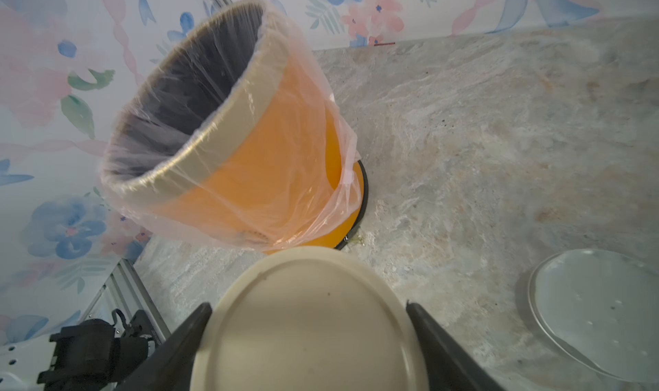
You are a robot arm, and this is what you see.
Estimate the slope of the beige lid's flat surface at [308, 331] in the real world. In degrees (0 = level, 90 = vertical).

24°

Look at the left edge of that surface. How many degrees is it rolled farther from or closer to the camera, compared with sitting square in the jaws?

Farther by 3°

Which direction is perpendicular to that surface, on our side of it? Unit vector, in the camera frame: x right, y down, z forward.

x=0.00, y=-0.37, z=-0.93

